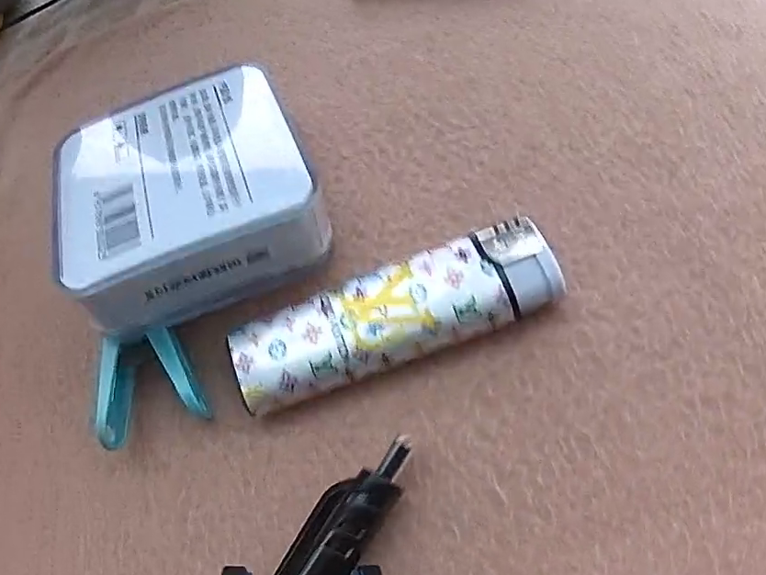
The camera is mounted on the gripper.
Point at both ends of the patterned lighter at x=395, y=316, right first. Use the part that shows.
x=555, y=254 and x=235, y=384
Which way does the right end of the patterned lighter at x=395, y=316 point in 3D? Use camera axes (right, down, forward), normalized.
x=0.92, y=-0.39, z=0.00
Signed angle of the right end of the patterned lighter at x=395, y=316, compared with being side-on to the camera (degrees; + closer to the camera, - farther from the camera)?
0
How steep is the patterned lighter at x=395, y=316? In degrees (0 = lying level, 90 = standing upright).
0°
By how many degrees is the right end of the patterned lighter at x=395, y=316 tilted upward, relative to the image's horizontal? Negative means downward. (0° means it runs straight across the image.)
22
